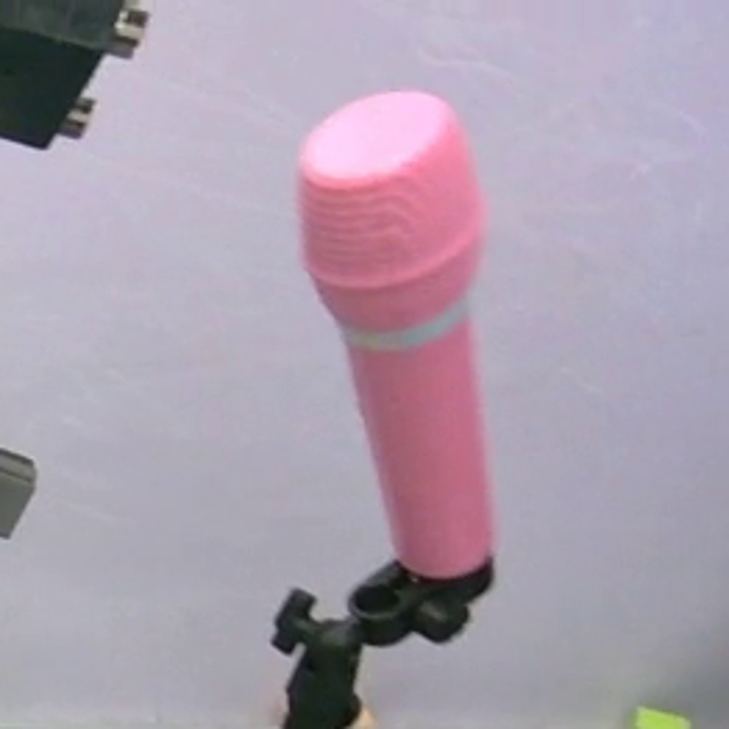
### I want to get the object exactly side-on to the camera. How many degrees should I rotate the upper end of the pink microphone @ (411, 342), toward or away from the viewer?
turn it 50 deg away from the viewer

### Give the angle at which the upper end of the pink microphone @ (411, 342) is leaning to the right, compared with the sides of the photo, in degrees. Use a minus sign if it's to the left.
-9

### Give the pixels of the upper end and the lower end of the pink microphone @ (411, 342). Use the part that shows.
(371, 96) and (450, 579)

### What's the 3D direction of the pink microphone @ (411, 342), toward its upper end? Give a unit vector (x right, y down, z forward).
x=-0.15, y=-0.65, z=-0.75

